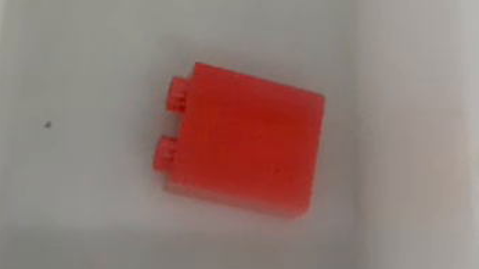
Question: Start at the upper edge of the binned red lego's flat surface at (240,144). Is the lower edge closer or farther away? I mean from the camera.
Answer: closer

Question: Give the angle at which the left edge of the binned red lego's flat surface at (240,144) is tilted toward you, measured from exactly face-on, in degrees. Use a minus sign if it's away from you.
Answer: 9

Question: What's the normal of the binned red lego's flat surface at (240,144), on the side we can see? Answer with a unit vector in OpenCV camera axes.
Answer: [0.16, -0.18, -0.97]

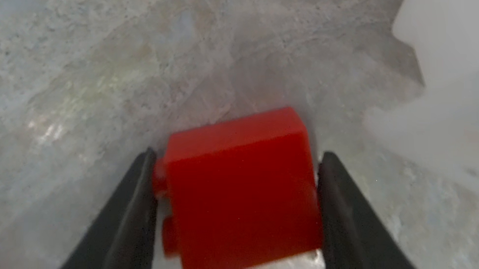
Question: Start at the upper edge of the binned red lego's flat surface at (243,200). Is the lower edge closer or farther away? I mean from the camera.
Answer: farther away

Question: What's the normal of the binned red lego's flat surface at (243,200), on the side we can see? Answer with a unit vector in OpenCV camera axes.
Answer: [0.05, 0.37, -0.93]

